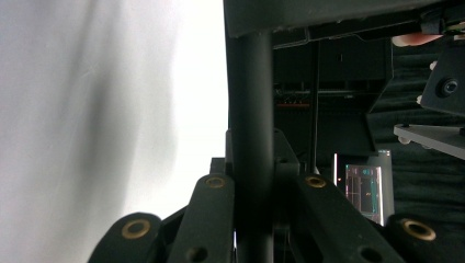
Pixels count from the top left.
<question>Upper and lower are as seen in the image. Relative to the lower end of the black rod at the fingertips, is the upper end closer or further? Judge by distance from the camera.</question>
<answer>closer</answer>
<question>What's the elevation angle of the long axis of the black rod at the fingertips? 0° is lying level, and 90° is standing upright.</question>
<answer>1 degree</answer>
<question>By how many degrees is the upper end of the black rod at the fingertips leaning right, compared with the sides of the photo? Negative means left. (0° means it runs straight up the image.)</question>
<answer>-1</answer>
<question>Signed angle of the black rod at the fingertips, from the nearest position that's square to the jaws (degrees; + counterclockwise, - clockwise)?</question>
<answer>3</answer>
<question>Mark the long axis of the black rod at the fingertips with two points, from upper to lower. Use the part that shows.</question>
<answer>250,34 and 255,262</answer>
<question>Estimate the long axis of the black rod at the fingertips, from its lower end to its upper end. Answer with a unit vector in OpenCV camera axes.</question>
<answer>x=-0.04, y=-0.96, z=-0.27</answer>
